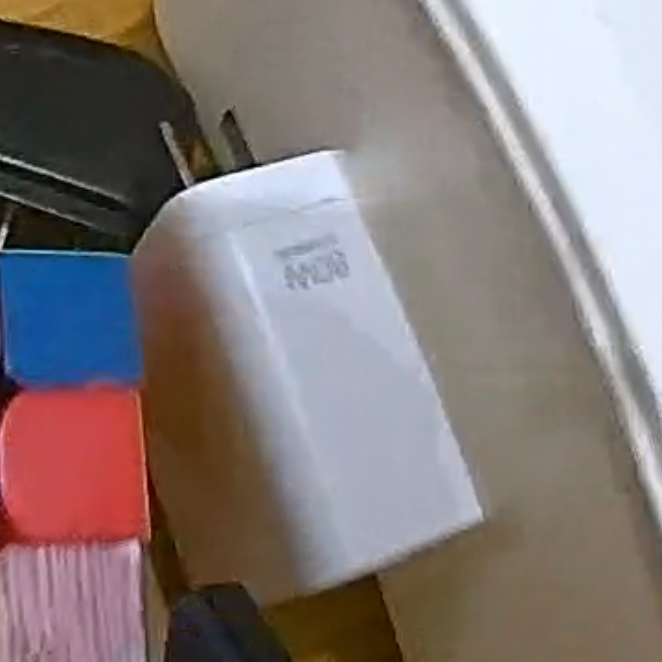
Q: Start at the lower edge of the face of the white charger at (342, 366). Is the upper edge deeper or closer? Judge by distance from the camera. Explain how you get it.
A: Normal (right, down, forward): (0.38, -0.29, -0.88)
Result: deeper
